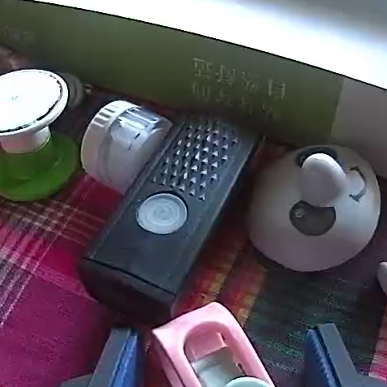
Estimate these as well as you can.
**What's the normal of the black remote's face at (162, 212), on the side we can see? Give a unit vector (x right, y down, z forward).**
(0.01, -0.65, -0.76)

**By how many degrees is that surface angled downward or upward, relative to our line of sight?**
up by 38°

